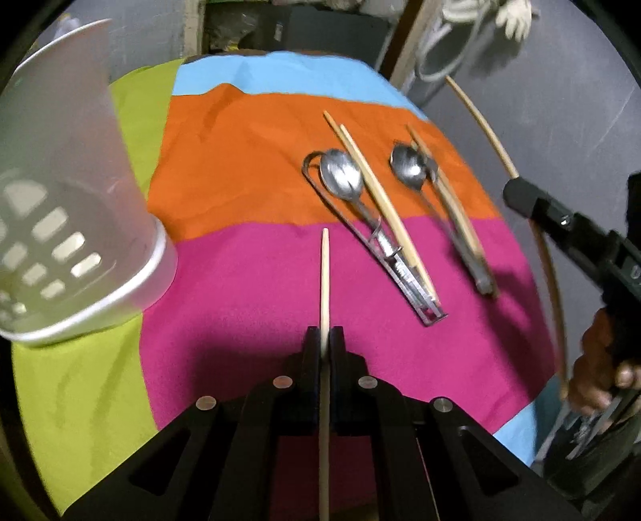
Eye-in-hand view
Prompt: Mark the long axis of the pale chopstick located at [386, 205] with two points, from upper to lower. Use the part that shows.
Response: [325, 110] and [435, 306]

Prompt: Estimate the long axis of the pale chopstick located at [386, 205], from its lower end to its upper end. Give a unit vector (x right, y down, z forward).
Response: (-0.31, -0.86, 0.40)

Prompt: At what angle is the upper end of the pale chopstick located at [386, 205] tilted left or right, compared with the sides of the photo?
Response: 29° left

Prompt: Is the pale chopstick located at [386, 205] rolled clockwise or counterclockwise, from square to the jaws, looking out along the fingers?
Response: counterclockwise

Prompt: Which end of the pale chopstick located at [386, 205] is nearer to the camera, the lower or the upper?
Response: lower

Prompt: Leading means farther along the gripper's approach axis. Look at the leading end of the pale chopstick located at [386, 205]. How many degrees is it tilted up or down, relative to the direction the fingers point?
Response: 52° up

